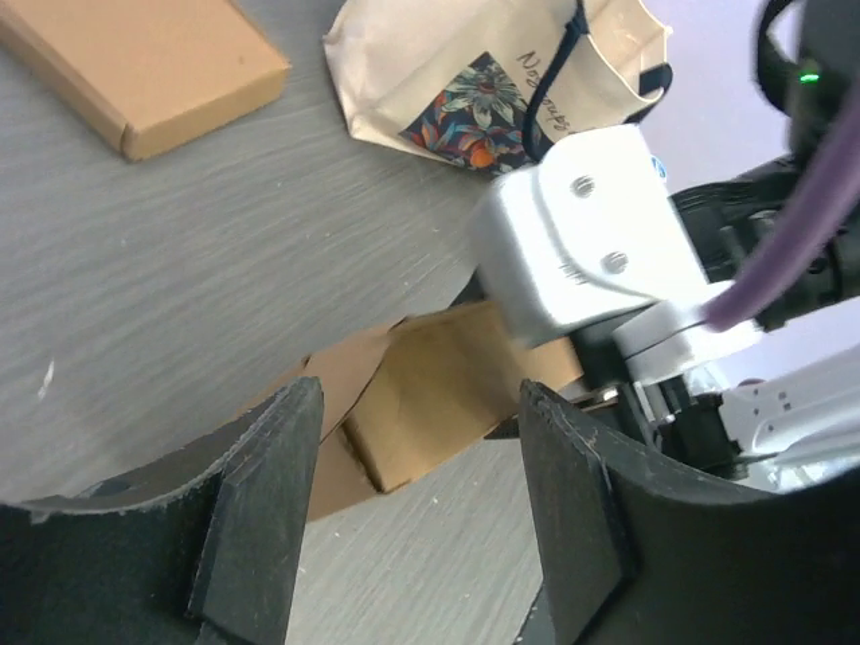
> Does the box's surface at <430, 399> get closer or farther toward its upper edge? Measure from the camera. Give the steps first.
Normal (right, down, forward): [0.66, -0.40, -0.64]
Result: Farther.
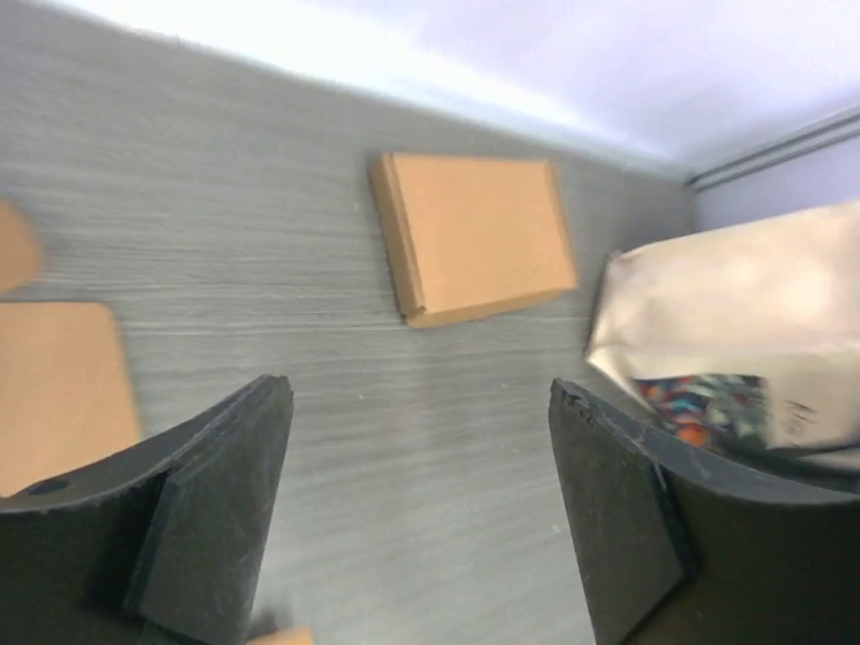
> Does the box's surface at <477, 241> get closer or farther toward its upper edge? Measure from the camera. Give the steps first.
Normal (right, down, forward): [0.56, -0.16, -0.81]
Result: Farther.
